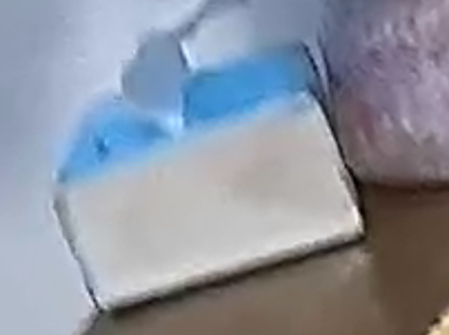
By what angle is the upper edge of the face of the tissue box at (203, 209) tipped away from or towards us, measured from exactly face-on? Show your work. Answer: Normal (right, down, forward): x=0.00, y=0.22, z=-0.98
Result: Towards by 14°.
